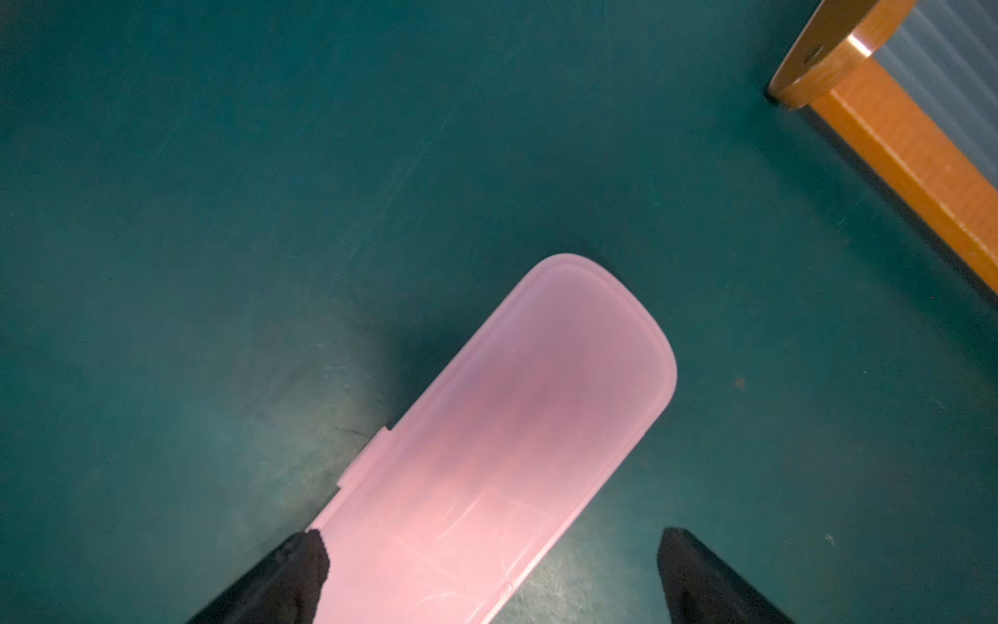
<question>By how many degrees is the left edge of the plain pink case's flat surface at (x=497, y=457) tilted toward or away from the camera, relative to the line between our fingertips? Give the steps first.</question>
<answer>Normal (right, down, forward): x=0.13, y=-0.01, z=-0.99
Line between the fingertips: x=1.00, y=0.00, z=0.02
Result: 6 deg toward the camera</answer>
